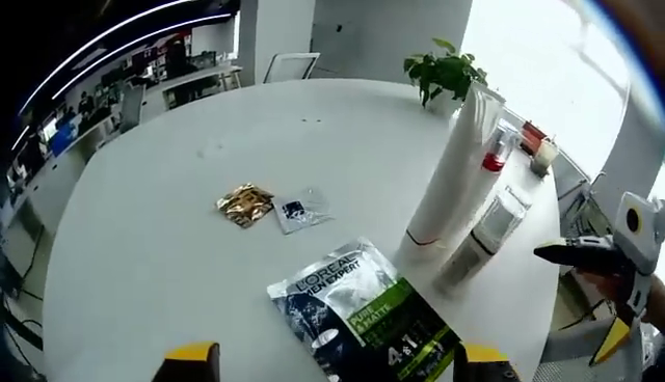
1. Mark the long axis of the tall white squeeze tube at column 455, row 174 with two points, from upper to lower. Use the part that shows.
column 491, row 90 and column 409, row 256
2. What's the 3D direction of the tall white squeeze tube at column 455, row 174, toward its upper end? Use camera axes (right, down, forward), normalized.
x=0.11, y=-0.79, z=-0.60
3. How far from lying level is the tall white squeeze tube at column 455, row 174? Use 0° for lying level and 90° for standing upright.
89°
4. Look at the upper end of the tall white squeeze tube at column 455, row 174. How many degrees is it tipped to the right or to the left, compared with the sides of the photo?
right by 26°
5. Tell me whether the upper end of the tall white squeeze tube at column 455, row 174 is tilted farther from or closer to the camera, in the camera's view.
closer
